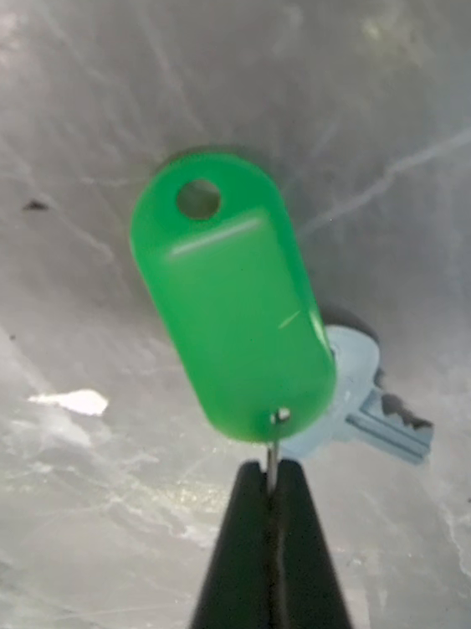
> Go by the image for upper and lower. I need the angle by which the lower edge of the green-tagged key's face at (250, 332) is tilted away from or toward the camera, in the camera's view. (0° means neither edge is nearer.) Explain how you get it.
Normal (right, down, forward): x=0.08, y=0.64, z=-0.77
Result: Away from the camera by 42°
